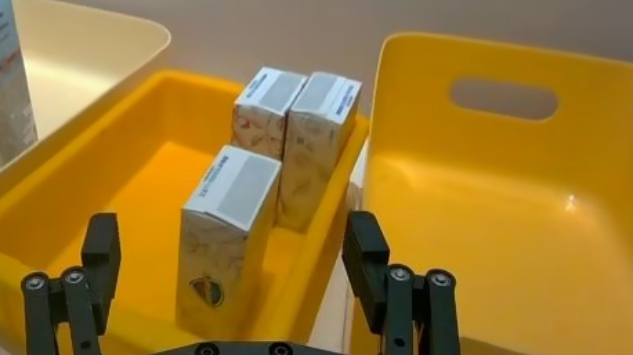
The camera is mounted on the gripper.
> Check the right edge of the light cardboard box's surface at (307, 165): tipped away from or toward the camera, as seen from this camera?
toward
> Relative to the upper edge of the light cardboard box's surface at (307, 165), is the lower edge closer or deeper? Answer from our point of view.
deeper
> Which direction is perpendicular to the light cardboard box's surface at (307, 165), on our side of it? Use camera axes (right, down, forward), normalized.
x=-0.26, y=0.56, z=-0.79
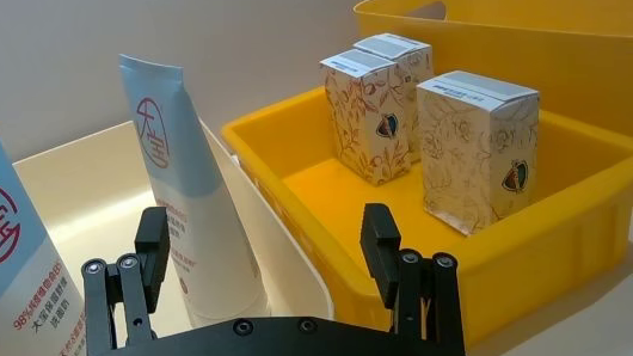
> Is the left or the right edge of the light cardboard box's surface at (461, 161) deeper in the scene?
the left edge
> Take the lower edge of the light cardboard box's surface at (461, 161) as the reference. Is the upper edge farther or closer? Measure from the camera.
closer
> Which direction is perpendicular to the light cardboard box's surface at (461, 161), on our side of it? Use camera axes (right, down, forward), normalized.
x=-0.86, y=0.37, z=-0.35
